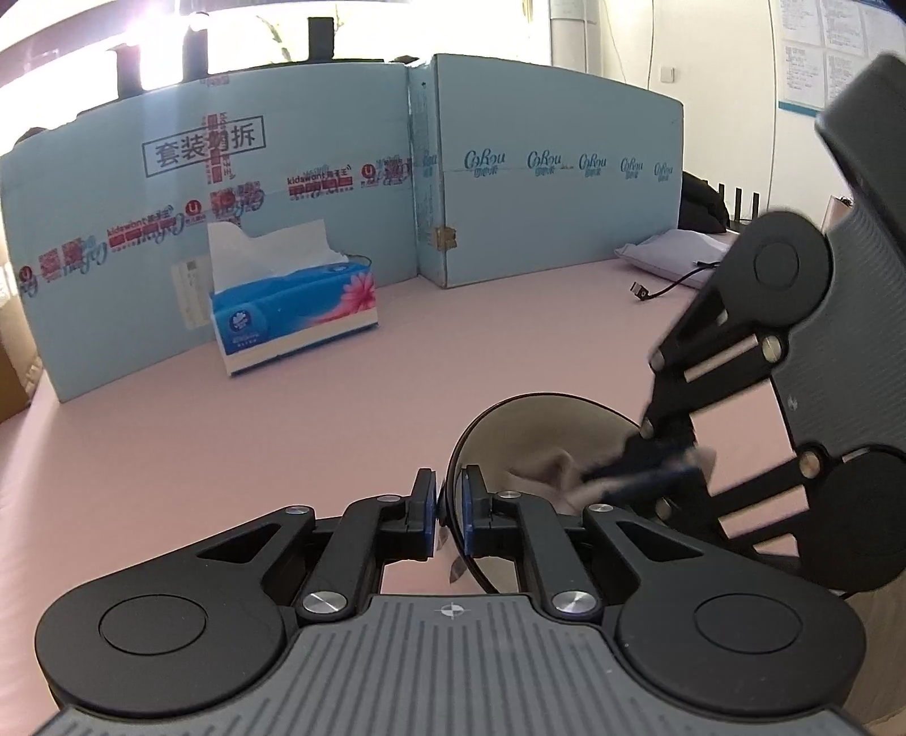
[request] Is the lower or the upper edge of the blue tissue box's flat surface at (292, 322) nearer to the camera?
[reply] upper
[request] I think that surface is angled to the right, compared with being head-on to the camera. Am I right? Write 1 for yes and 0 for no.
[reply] 1
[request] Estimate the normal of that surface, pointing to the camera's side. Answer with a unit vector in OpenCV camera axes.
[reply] x=0.58, y=0.36, z=-0.73
